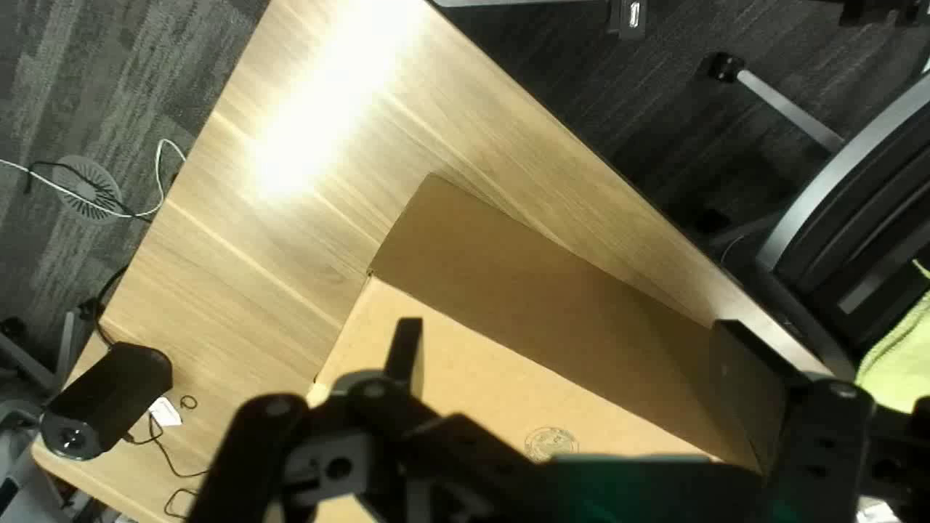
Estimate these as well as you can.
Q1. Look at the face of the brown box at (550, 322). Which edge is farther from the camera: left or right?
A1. right

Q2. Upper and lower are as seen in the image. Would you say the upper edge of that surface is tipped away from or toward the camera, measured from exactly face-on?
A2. away

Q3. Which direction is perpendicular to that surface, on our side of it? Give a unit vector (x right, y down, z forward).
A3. (0.46, -0.75, -0.47)

